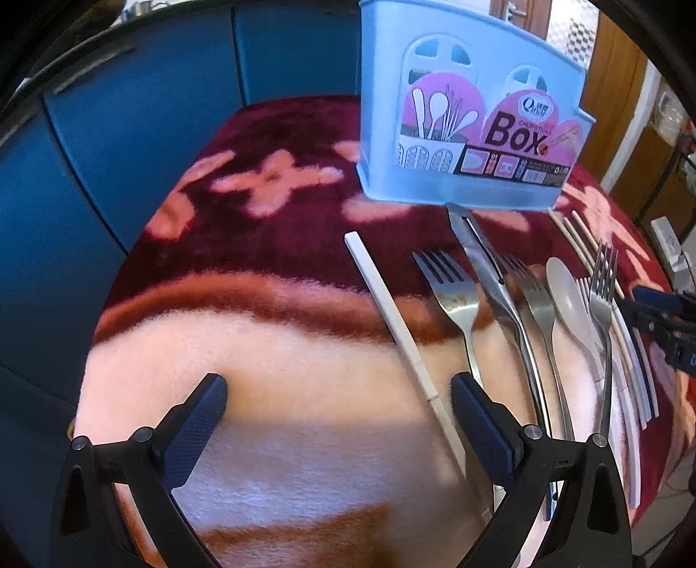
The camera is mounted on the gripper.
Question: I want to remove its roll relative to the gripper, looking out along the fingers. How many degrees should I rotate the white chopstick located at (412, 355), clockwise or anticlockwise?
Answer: Turn it 29° clockwise

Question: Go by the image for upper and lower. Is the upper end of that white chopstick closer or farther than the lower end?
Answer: Farther

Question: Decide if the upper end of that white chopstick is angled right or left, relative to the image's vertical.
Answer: Left

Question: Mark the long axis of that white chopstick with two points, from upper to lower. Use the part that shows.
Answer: (347, 233) and (470, 478)

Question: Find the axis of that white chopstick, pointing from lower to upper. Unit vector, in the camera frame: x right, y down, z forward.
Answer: [-0.39, -0.80, 0.45]

